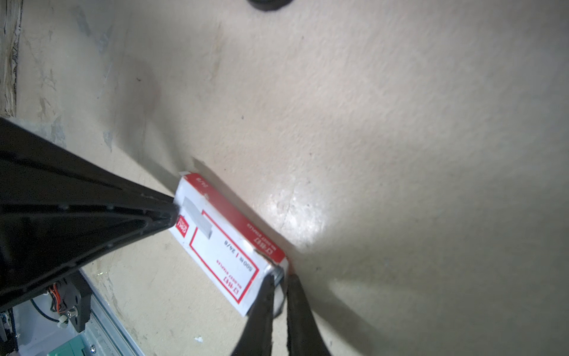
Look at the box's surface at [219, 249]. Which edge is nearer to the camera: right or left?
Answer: Right.
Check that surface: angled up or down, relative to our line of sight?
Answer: Down.
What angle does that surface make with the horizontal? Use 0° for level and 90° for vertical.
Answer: 4 degrees.
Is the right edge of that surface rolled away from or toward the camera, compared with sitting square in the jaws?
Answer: Toward.
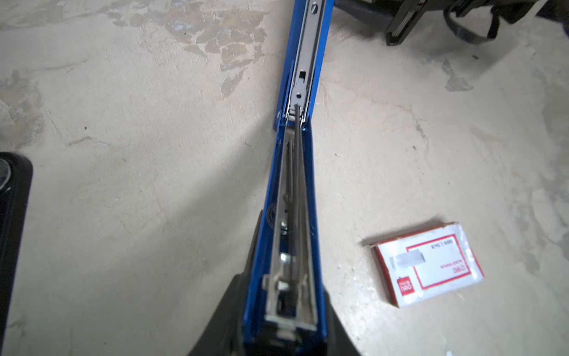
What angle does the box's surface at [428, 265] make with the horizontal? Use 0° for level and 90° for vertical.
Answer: 1 degree.
